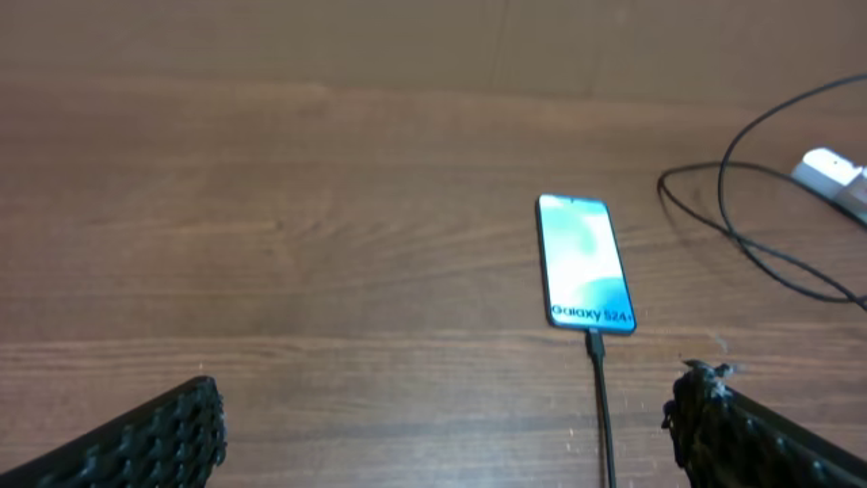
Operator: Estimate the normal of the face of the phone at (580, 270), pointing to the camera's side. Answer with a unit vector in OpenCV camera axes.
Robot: (0.08, -0.65, -0.76)
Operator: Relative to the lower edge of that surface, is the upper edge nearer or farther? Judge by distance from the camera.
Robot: farther
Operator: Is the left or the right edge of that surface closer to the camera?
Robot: left
